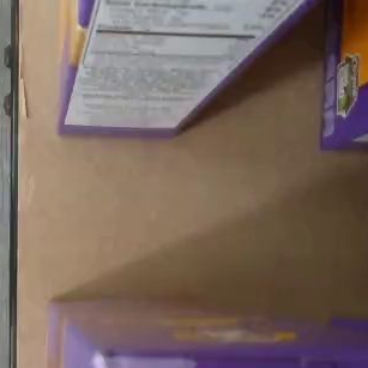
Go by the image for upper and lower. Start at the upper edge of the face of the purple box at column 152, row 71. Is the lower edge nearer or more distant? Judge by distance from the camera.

more distant

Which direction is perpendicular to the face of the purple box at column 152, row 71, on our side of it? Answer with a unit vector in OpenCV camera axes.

x=-0.03, y=0.99, z=-0.12

